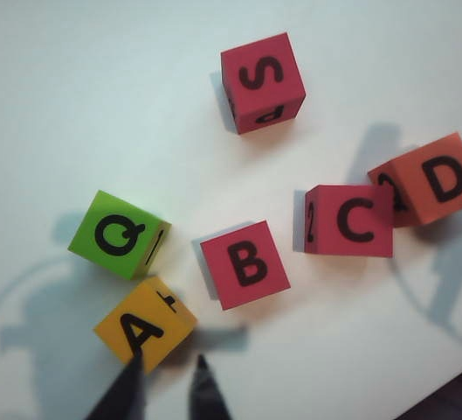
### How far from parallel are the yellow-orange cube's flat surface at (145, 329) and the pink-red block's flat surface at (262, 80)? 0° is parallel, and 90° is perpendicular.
1 deg.

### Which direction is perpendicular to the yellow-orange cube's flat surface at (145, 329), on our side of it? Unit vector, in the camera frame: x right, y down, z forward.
[0.00, -0.08, -1.00]

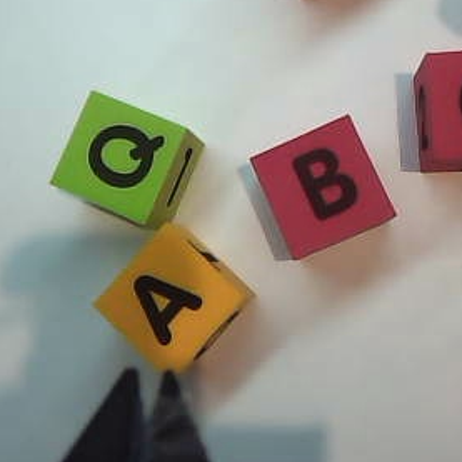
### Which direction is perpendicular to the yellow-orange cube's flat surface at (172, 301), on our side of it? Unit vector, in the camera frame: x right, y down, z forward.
[-0.12, -0.02, -0.99]

